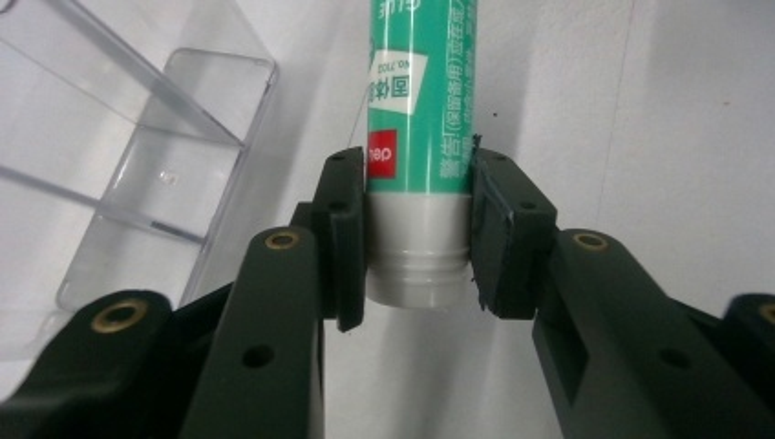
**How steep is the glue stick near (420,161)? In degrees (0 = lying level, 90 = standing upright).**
22 degrees.

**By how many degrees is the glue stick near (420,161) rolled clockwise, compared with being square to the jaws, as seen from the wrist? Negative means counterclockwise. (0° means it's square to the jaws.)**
2

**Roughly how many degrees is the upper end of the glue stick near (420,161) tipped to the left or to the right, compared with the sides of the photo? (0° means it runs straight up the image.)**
To the right by 2 degrees.

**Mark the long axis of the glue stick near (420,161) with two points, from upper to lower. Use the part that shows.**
(426,0) and (414,307)

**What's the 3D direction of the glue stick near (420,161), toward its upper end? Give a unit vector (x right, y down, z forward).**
(0.03, -0.99, -0.11)

